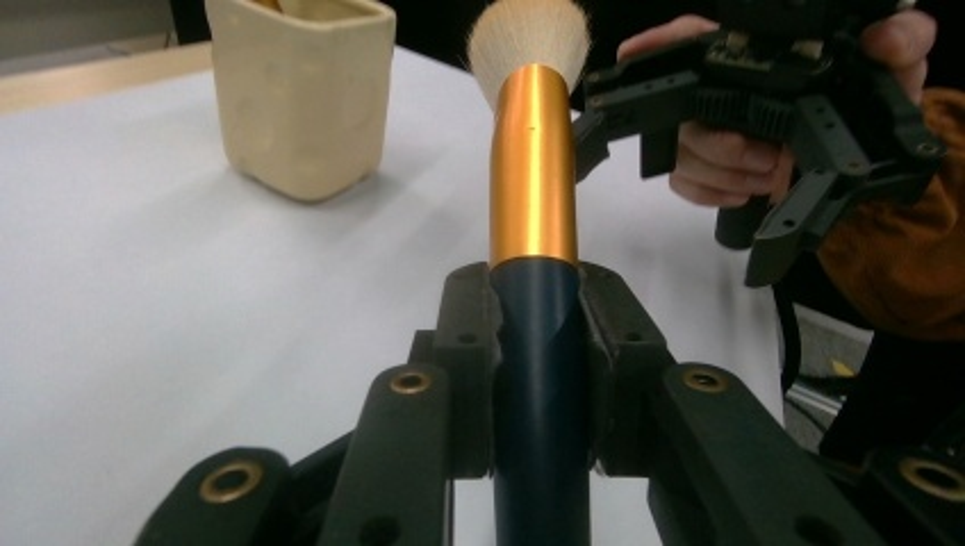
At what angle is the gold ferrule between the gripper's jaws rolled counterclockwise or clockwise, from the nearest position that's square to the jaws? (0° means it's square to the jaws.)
3 degrees clockwise.
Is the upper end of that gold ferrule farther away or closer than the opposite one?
Farther away.
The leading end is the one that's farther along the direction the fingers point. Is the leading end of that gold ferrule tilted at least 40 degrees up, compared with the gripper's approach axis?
Yes.
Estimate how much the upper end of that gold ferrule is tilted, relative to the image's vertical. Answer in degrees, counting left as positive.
0
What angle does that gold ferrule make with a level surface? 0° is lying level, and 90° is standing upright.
28 degrees.
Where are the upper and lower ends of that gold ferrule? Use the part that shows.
(534, 64) and (533, 265)
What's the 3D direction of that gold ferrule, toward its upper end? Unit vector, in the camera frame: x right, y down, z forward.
(0.05, -0.93, 0.38)
